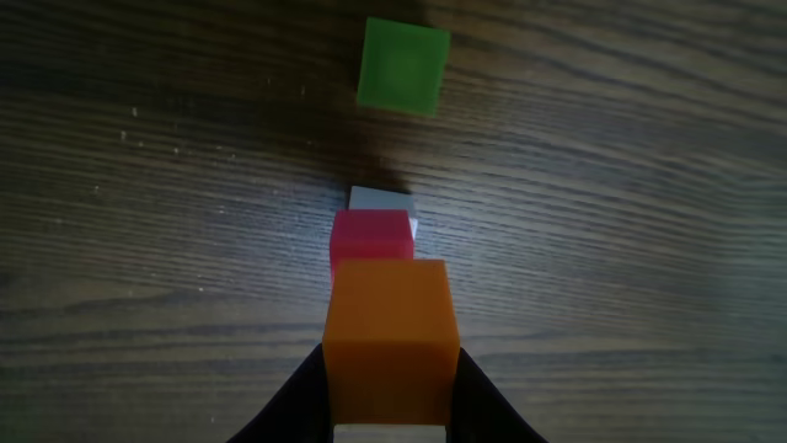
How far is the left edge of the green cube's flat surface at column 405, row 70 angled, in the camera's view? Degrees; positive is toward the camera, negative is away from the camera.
2
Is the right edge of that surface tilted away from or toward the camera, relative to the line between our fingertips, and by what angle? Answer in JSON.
{"direction": "away", "degrees": 3}
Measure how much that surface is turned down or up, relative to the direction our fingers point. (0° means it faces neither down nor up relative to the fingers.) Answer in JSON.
{"direction": "up", "degrees": 4}
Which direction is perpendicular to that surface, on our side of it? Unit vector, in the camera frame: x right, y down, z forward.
x=0.01, y=0.38, z=-0.93
